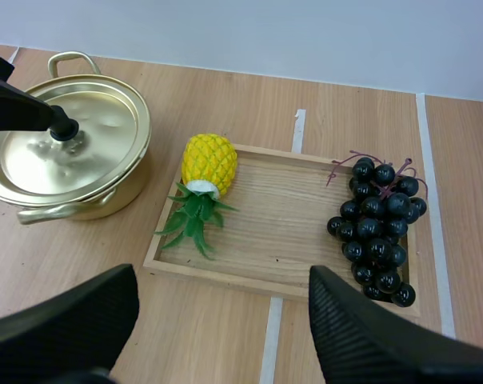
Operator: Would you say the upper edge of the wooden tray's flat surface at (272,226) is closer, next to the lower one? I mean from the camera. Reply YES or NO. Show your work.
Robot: Normal (right, down, forward): [-0.05, -0.47, -0.88]
Result: NO
